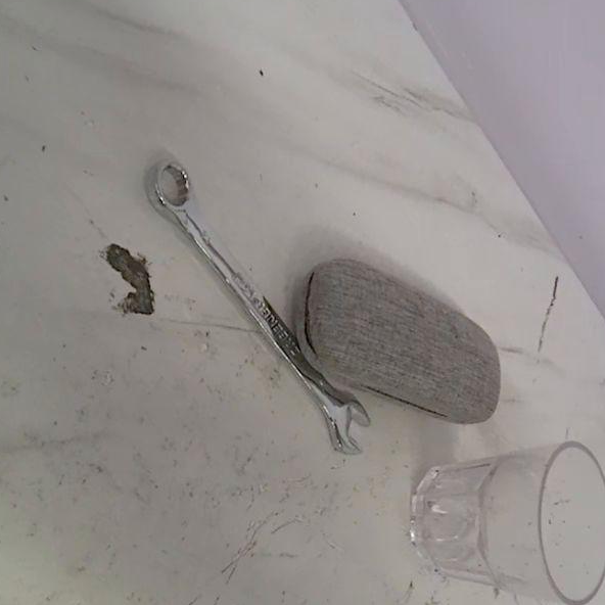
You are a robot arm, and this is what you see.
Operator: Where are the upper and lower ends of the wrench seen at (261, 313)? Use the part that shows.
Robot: (148, 171) and (367, 445)
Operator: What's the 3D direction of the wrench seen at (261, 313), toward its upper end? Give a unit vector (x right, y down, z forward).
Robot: [-0.59, -0.72, -0.36]
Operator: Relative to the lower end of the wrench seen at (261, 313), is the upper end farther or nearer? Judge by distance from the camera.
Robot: Nearer.
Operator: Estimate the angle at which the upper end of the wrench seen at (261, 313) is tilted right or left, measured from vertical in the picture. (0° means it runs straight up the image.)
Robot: Left by 39°.
